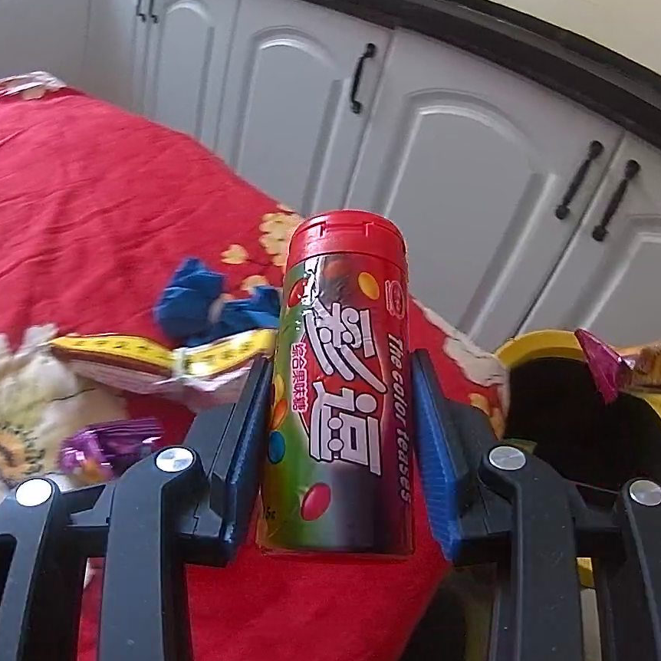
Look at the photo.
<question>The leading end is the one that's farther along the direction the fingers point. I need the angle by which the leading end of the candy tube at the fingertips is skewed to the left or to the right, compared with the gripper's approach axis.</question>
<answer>to the right by 3°</answer>
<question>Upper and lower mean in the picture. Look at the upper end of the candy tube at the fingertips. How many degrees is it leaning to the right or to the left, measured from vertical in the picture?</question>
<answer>to the right by 2°</answer>
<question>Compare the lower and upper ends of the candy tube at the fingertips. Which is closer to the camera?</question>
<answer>the lower end</answer>
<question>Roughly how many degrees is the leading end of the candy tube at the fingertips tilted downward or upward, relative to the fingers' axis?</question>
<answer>upward by 37°</answer>
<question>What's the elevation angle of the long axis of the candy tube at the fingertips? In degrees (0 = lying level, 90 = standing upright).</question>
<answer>15°</answer>
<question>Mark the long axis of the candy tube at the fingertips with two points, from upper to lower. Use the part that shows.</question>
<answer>(348, 210) and (333, 557)</answer>
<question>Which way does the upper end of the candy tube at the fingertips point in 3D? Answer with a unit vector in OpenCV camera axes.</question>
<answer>(0.05, -0.87, 0.49)</answer>
